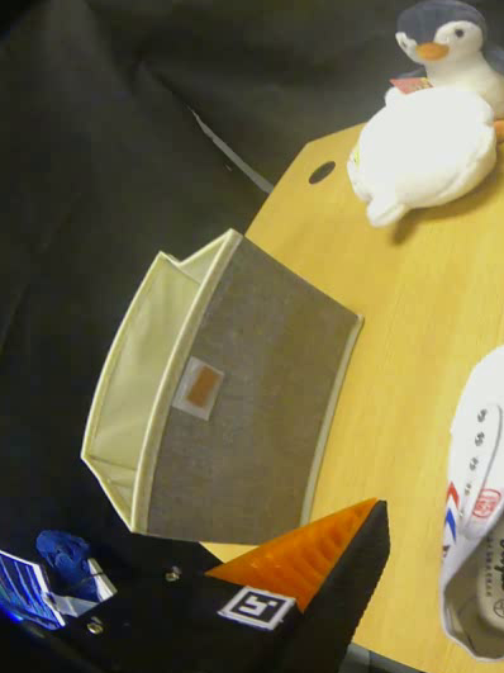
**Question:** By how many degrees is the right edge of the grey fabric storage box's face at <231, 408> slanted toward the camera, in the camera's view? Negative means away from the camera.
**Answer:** -32

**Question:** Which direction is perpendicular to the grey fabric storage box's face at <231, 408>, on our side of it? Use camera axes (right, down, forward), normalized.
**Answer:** [0.57, 0.03, -0.82]

